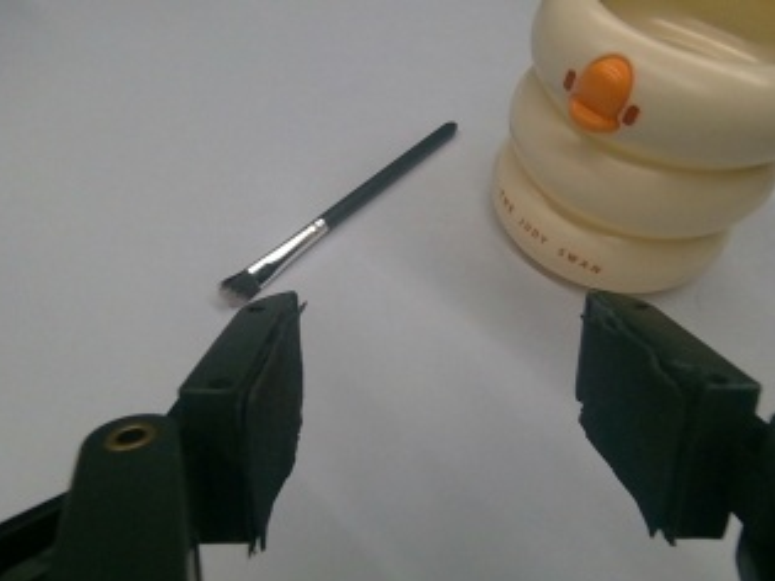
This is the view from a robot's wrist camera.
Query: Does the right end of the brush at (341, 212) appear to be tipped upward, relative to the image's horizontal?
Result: Yes
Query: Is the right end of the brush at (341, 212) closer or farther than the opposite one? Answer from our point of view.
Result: Farther
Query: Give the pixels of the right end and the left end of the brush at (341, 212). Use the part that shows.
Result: (456, 124) and (227, 299)
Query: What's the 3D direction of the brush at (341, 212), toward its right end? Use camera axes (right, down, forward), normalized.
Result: x=0.64, y=-0.59, z=0.49
